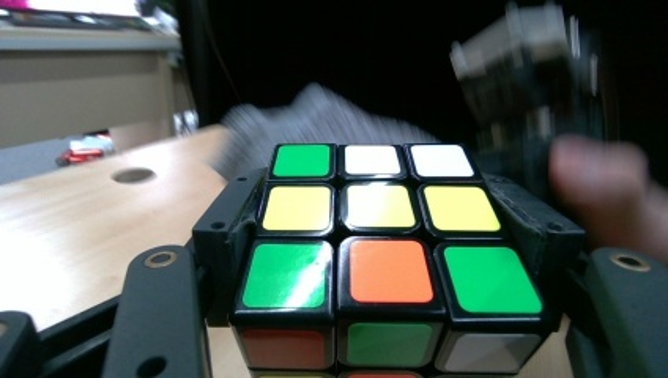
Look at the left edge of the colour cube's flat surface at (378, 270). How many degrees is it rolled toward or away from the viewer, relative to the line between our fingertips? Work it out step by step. Normal (right, down, forward): x=-0.03, y=-0.74, z=-0.67
Line between the fingertips: x=1.00, y=0.01, z=0.00
Result: away by 2 degrees
